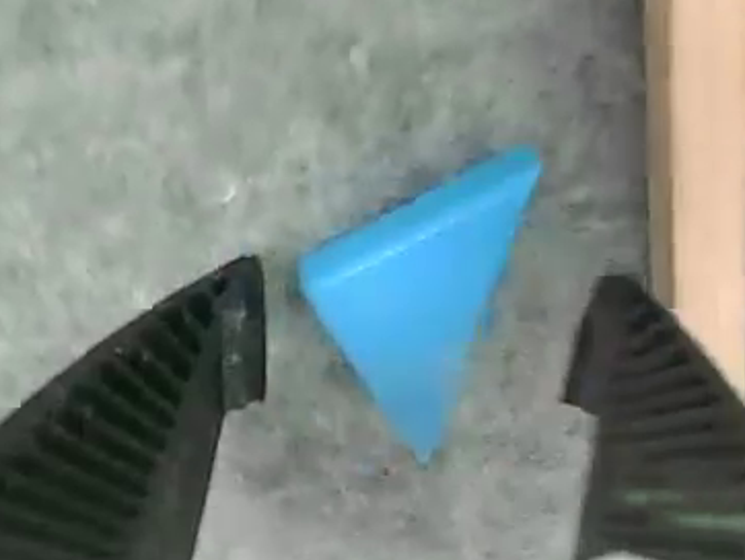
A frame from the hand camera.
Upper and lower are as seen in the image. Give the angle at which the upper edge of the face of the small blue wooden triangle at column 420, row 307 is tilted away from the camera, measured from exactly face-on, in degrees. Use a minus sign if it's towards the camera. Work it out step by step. Normal (right, down, forward): [0.15, 0.57, -0.81]
Result: -37
